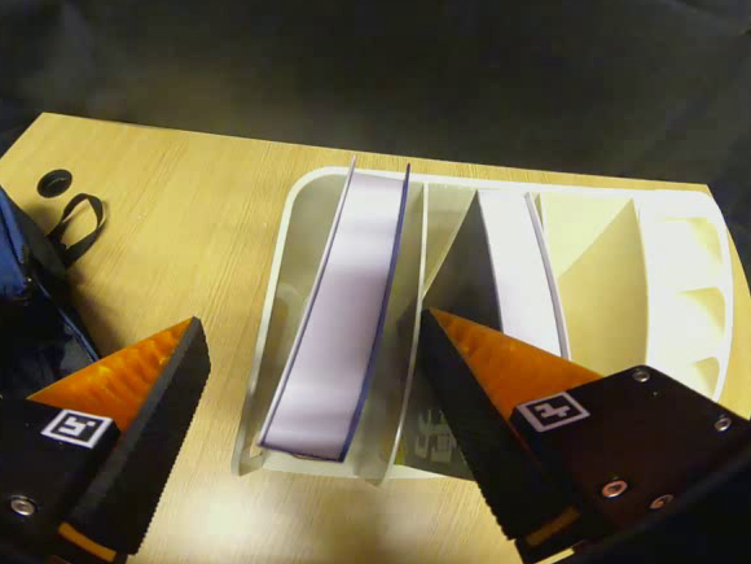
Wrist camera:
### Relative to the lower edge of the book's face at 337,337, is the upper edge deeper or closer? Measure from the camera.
deeper

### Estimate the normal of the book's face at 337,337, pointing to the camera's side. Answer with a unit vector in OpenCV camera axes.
x=0.10, y=-0.42, z=-0.90

